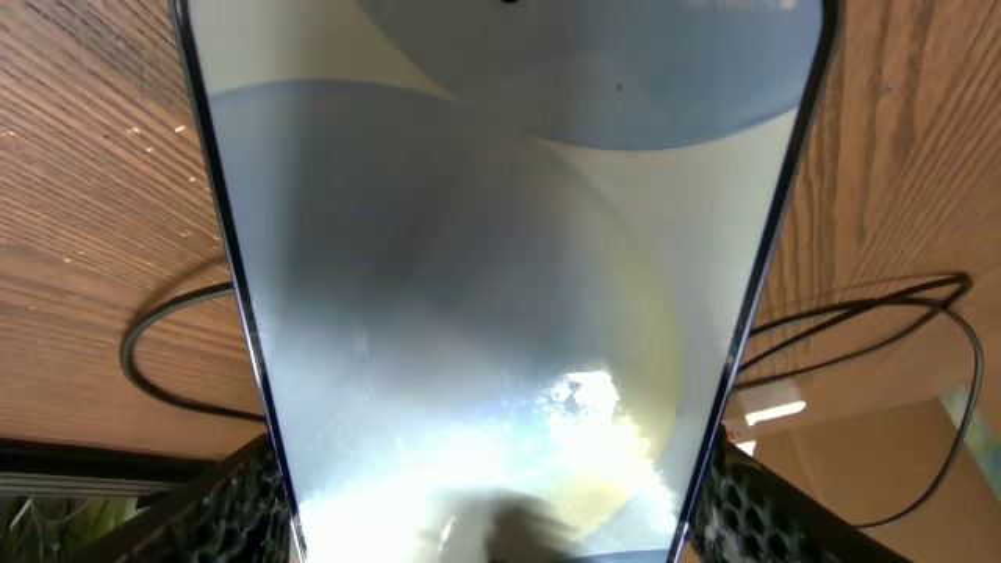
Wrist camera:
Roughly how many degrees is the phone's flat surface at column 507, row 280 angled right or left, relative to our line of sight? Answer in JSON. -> {"direction": "none", "degrees": 0}
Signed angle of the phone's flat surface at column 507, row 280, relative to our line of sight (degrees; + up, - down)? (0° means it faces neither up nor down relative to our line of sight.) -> -26
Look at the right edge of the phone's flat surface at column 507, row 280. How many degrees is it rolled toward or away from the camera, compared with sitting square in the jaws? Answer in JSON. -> {"direction": "none", "degrees": 0}
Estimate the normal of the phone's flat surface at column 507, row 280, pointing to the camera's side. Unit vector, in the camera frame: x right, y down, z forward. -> (-0.01, 0.44, -0.90)
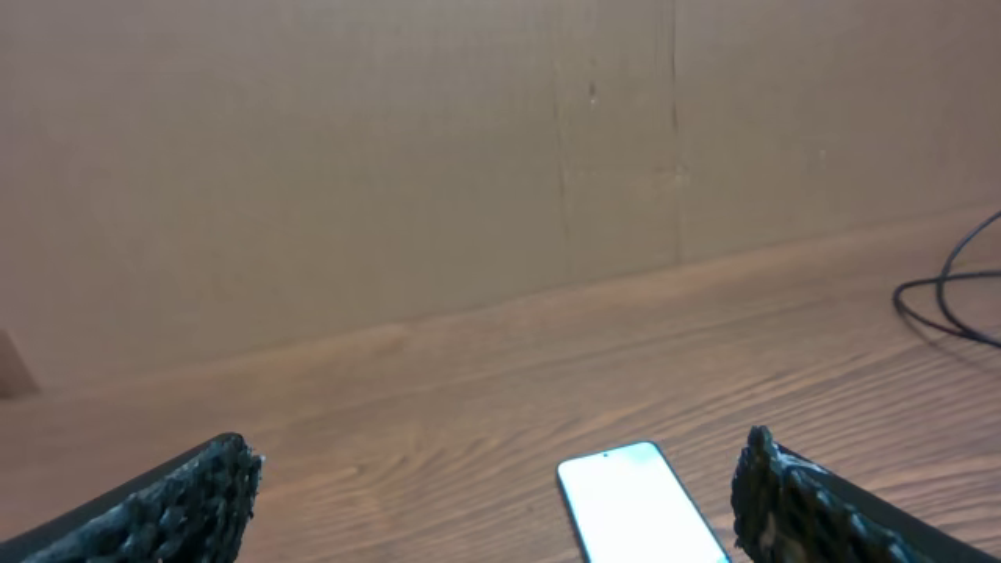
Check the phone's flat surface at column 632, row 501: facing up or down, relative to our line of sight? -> Up
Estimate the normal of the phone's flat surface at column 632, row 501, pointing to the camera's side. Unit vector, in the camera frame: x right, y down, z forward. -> (-0.16, -0.90, -0.40)
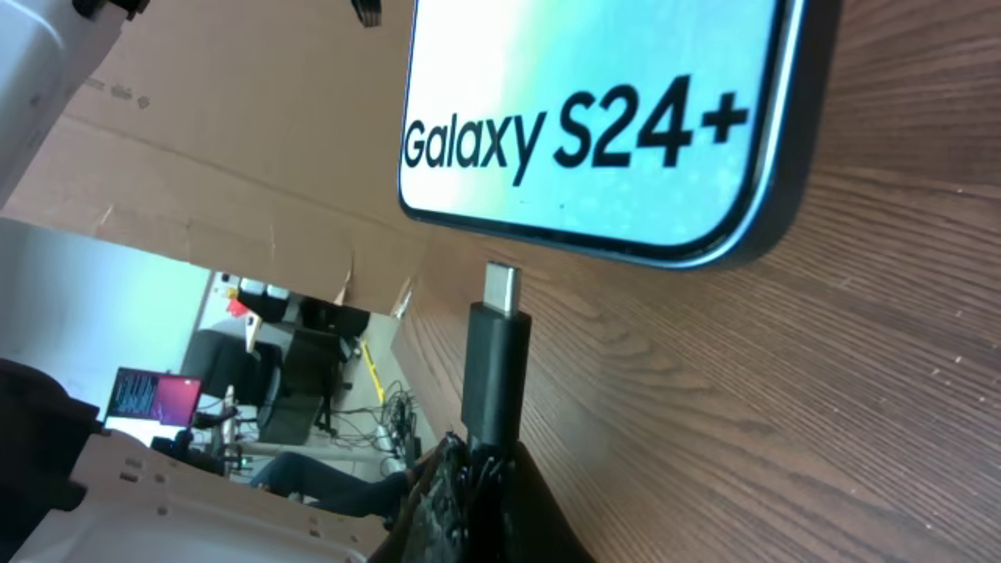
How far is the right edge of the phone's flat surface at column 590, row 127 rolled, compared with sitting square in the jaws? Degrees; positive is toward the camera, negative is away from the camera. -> 52
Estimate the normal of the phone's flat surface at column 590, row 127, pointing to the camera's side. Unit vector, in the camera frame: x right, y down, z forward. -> (-0.79, -0.07, -0.61)
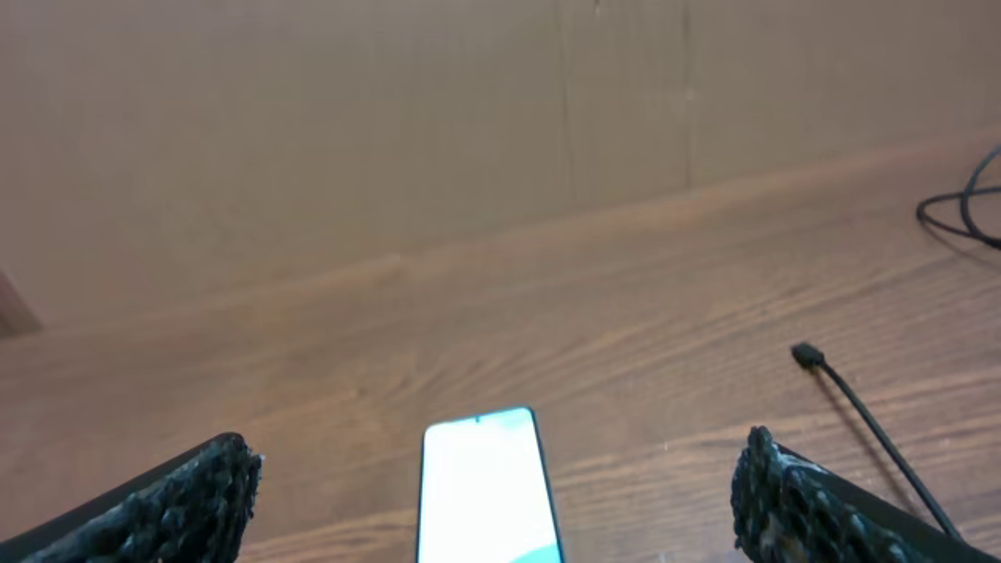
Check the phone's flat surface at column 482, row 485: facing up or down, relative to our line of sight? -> Up
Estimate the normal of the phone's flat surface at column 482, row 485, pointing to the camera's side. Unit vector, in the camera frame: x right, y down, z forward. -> (-0.19, -0.85, -0.49)
